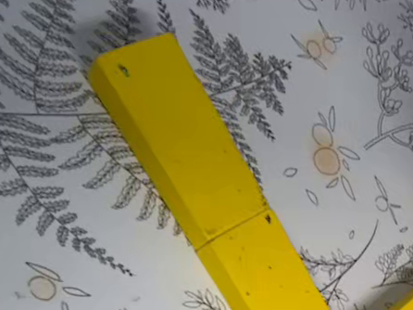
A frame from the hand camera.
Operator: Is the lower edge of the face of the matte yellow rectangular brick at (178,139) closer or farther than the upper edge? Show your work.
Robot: Normal (right, down, forward): (0.29, -0.32, -0.90)
Result: closer
